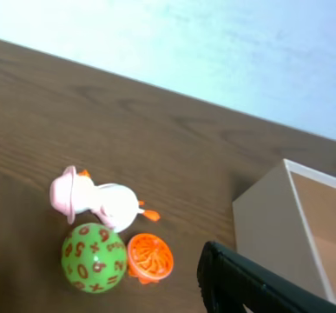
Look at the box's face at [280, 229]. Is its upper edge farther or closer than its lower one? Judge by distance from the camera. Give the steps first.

Normal (right, down, forward): [-0.89, -0.38, -0.23]
Result: farther

